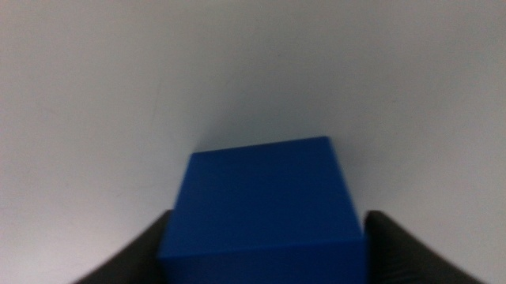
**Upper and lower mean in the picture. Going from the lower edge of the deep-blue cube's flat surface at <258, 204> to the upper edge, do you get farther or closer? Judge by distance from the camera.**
farther

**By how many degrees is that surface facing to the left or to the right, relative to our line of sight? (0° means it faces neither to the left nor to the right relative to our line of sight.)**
9 deg left

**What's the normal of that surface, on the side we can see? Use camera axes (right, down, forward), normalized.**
x=-0.11, y=-0.87, z=-0.48

